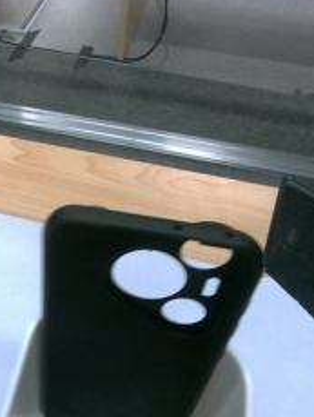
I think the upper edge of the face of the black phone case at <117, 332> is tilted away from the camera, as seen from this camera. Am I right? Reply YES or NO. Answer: NO
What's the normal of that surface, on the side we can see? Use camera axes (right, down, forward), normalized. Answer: [0.09, 0.56, -0.82]
